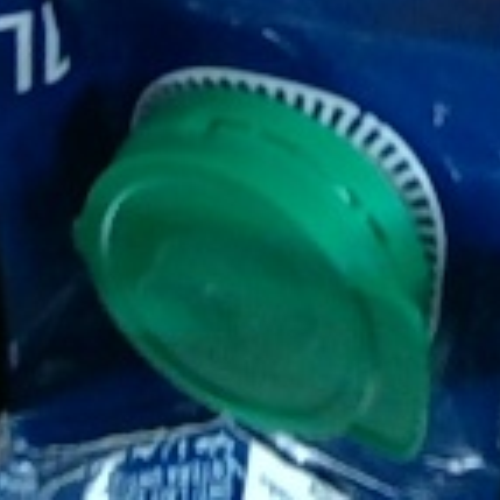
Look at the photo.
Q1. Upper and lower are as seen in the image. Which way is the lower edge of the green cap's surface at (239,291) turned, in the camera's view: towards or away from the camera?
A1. away from the camera

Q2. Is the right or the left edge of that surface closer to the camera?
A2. the right edge

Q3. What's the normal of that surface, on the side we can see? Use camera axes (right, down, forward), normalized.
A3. (-0.31, 0.72, -0.62)

